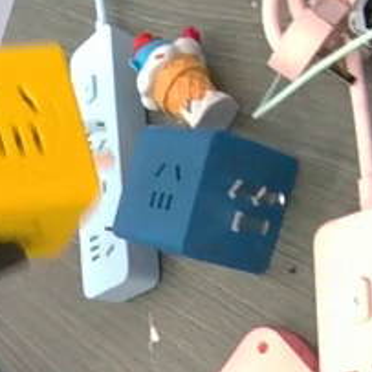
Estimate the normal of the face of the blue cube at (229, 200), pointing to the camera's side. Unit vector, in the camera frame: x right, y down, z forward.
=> [0.62, 0.13, -0.78]
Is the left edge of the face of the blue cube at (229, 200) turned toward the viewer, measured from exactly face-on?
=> Yes.
